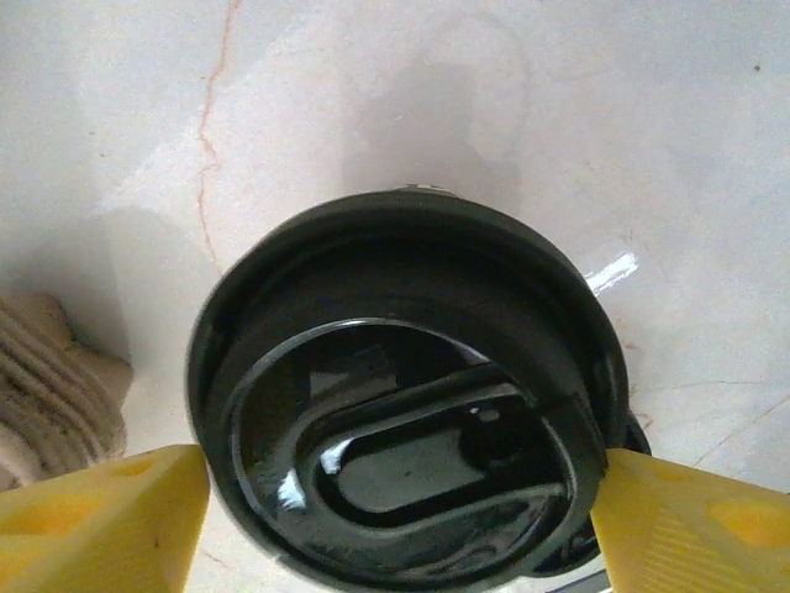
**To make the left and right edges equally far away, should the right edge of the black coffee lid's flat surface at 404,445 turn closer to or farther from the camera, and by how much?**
turn it farther from the camera by 6°

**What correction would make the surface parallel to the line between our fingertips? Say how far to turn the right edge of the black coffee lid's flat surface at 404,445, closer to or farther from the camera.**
turn it farther from the camera by 5°

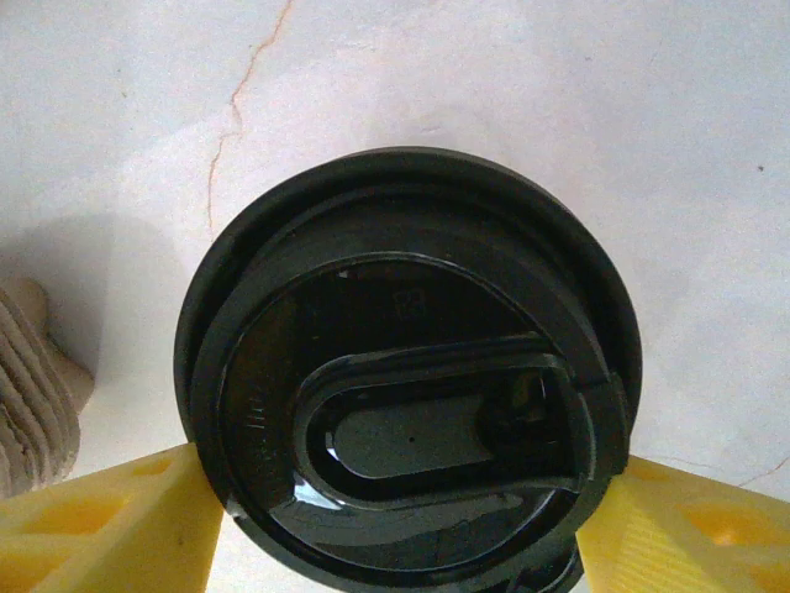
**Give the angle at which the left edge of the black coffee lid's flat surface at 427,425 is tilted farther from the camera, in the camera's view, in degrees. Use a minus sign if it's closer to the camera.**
3

